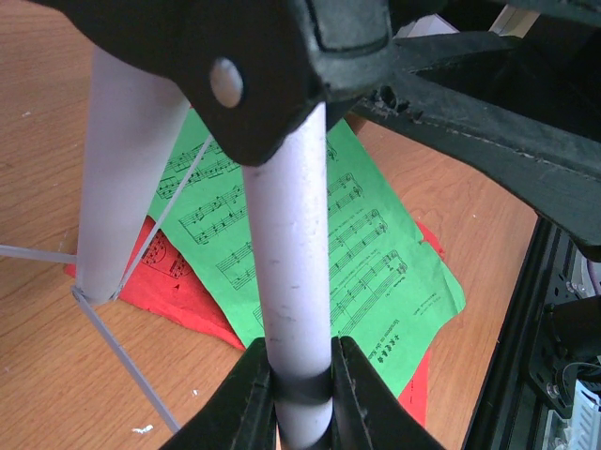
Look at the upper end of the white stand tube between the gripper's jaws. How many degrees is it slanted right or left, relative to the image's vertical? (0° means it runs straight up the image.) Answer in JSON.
{"direction": "left", "degrees": 4}

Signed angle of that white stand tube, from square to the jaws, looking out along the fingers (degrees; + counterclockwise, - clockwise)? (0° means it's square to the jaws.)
2

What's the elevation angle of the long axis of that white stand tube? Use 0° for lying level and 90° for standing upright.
43°

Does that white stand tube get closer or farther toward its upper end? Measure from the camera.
Closer

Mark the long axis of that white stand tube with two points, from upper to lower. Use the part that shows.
x=282, y=106 and x=305, y=448

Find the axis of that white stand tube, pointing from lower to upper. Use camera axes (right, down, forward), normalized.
(-0.05, -0.90, -0.44)

